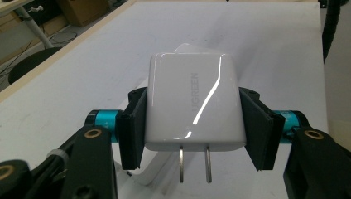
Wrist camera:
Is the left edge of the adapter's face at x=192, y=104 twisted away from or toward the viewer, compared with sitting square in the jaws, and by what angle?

1 degree away from the viewer

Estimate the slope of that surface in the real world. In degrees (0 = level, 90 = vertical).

20 degrees

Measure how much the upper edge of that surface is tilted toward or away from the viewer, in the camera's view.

23 degrees away from the viewer

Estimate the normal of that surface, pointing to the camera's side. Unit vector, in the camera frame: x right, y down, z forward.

[-0.02, -0.42, -0.91]

